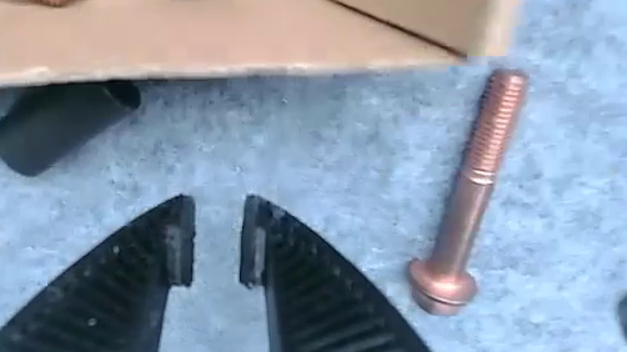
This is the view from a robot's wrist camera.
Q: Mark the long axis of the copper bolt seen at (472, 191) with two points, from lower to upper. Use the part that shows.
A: (430, 313) and (514, 70)
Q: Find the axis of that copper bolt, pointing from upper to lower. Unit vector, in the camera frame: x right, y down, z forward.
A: x=-0.18, y=0.85, z=0.50
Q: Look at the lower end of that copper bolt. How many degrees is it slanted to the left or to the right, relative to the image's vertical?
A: 19° left
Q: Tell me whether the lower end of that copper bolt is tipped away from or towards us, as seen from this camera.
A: away
